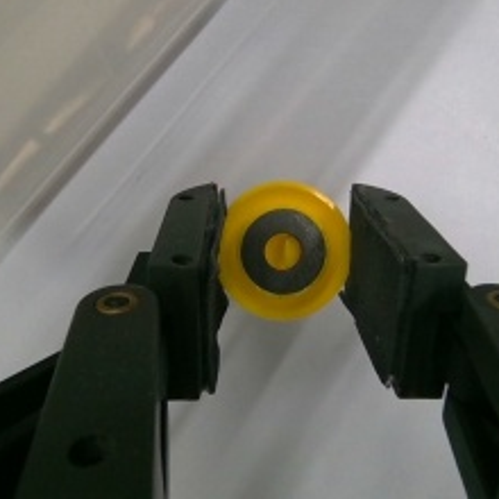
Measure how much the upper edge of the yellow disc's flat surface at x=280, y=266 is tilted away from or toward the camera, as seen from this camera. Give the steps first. Normal (right, down, forward): (-0.20, 0.21, -0.96)
Result: 14 degrees toward
